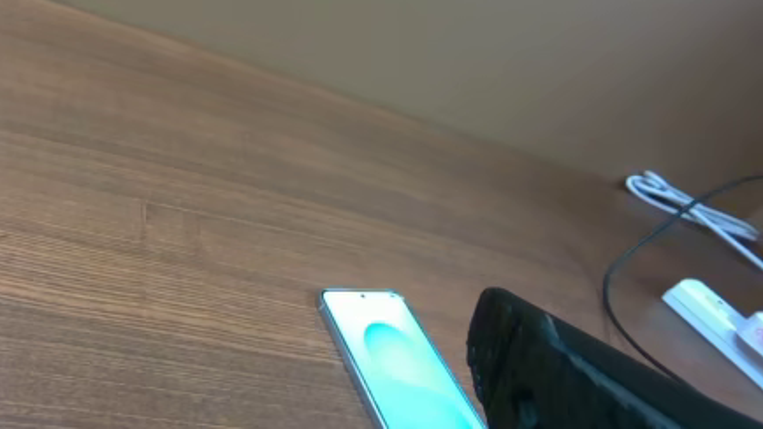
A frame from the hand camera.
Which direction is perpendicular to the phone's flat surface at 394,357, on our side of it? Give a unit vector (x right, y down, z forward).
[0.47, -0.71, -0.52]

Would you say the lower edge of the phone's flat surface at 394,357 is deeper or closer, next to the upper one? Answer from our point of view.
closer

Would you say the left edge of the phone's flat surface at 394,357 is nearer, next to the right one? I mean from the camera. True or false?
true

